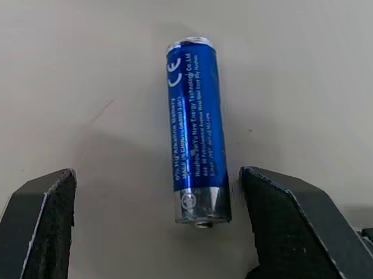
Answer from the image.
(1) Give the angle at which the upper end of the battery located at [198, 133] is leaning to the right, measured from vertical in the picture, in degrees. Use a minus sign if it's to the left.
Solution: -3
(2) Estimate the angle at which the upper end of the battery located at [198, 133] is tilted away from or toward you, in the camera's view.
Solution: away by 19°
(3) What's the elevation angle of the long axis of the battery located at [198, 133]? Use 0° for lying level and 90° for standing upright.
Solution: 1°
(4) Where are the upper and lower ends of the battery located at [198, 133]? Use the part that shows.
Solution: [192, 37] and [203, 227]
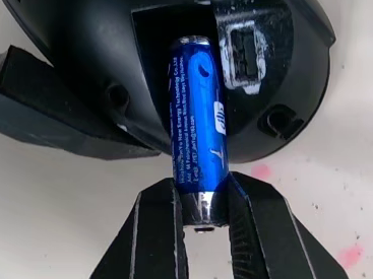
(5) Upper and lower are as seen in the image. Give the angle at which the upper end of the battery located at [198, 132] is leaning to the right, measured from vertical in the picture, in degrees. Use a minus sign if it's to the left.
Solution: -4
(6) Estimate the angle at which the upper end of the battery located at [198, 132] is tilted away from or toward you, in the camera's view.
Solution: away by 13°
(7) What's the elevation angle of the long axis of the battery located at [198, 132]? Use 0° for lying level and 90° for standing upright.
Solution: 19°
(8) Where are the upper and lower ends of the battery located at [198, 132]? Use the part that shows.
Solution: [192, 36] and [204, 226]
